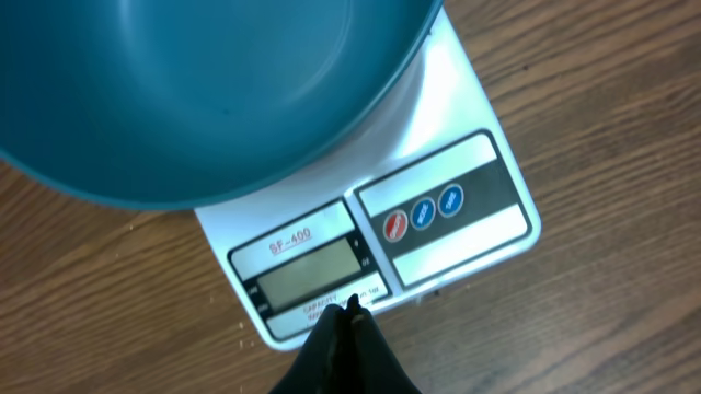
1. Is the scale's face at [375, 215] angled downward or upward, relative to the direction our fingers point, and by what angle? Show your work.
Normal (right, down, forward): [-0.09, 0.14, -0.99]
Fingers: [0.01, -0.44, 0.90]
Result: 18° up
